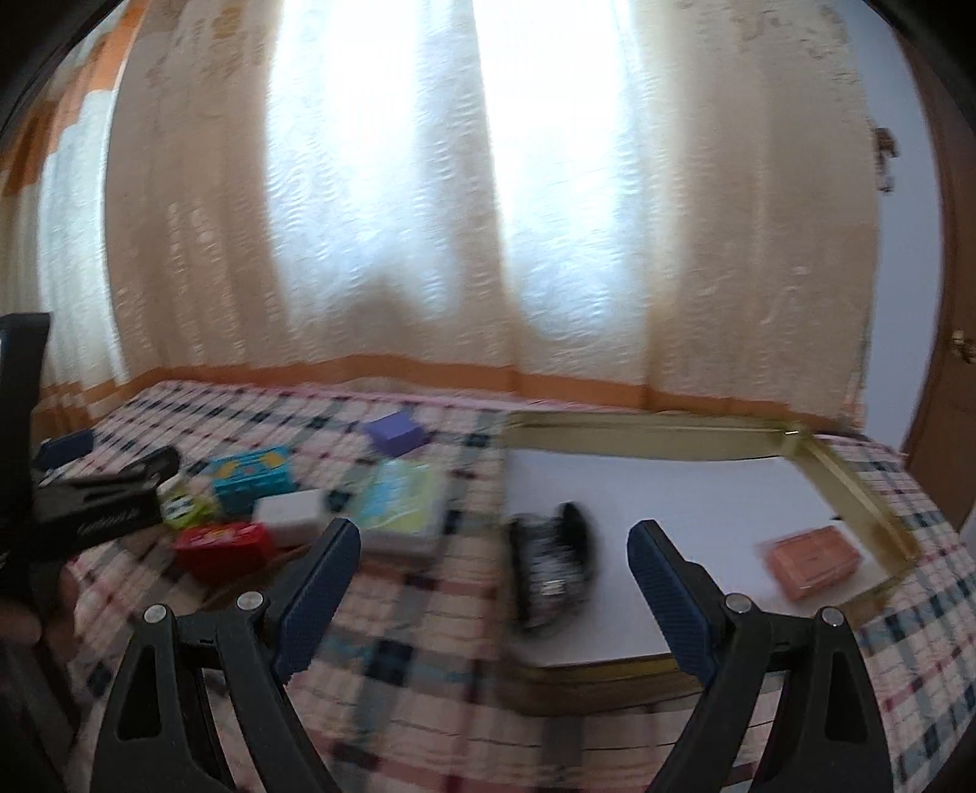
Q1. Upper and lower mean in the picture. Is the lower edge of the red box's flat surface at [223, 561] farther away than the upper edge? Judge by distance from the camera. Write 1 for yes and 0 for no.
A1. 1

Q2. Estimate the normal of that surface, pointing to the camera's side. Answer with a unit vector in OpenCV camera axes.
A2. (0.33, 0.30, -0.90)

